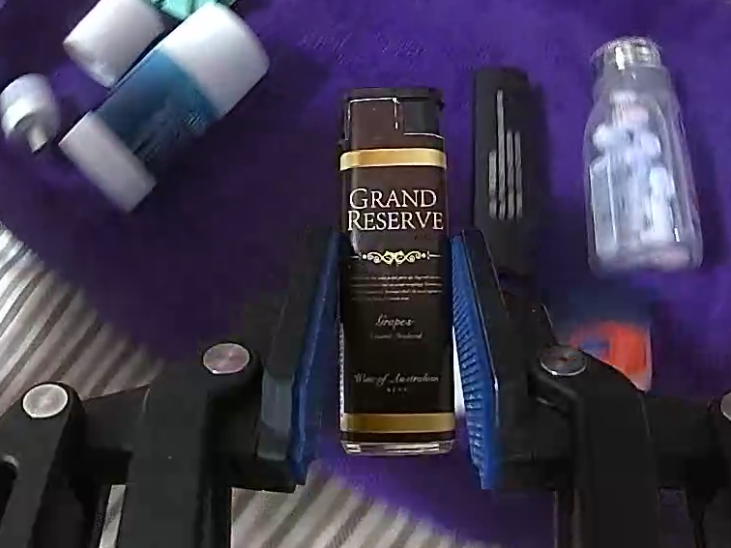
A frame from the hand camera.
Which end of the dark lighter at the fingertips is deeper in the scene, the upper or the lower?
upper

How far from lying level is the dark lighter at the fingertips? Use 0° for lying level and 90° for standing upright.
5 degrees

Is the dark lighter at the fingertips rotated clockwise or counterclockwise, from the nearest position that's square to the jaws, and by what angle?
1 degree counterclockwise

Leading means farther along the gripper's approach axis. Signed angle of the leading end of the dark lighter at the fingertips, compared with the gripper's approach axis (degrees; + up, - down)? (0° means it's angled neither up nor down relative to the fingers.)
48

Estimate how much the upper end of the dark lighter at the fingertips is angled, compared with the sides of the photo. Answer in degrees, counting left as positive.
1

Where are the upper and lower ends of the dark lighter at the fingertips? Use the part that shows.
[391, 88] and [396, 454]

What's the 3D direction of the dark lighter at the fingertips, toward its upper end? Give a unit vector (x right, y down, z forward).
(0.00, -0.99, 0.17)

